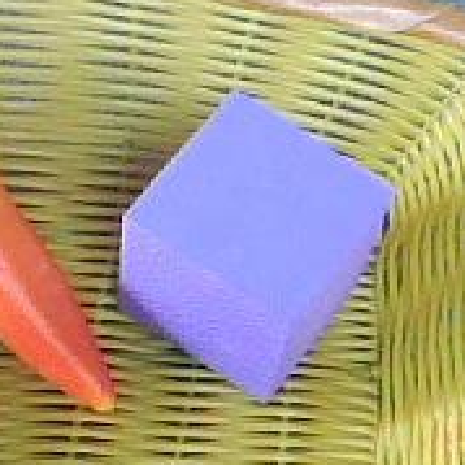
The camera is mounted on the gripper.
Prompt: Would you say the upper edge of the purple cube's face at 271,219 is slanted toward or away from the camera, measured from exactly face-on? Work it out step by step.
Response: Normal (right, down, forward): x=0.13, y=-0.50, z=-0.86
Result: away from the camera

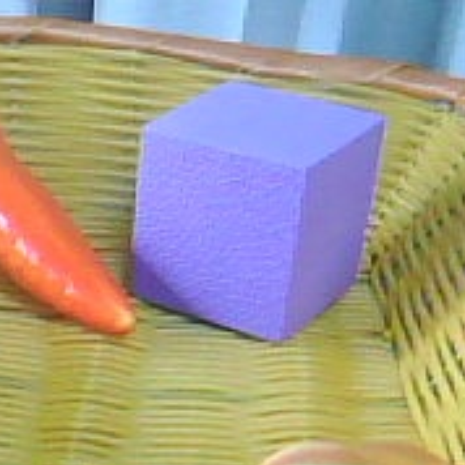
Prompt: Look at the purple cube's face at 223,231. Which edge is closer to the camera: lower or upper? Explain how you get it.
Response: Normal (right, down, forward): x=-0.45, y=0.29, z=-0.85
Result: the upper edge

